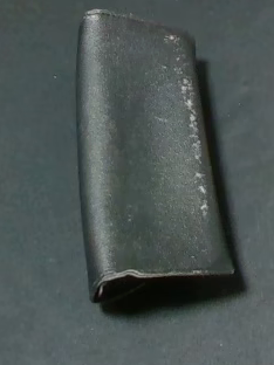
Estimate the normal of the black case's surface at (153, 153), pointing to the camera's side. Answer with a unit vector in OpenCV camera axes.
[0.33, -0.51, -0.80]
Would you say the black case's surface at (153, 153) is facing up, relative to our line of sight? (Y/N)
Y
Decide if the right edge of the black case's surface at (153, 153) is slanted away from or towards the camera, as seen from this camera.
Away.
